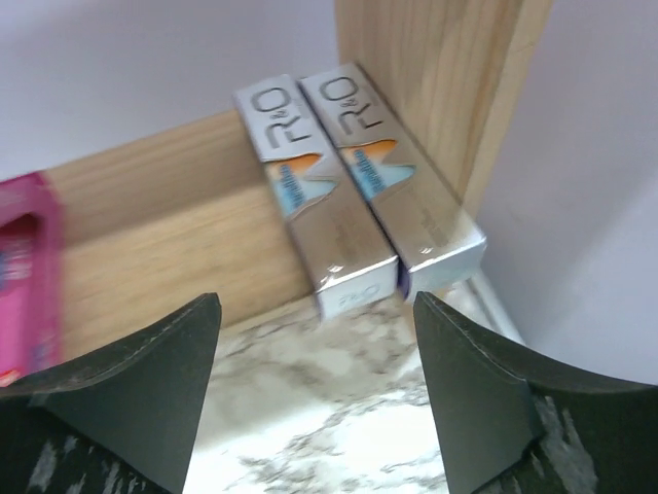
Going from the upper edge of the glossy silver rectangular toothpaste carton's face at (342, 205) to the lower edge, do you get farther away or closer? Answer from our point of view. Closer
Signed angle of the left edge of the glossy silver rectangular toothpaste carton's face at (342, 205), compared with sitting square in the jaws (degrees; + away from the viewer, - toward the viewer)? 4
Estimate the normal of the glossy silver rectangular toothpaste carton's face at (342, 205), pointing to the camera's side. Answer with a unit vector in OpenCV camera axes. x=-0.08, y=-0.52, z=-0.85
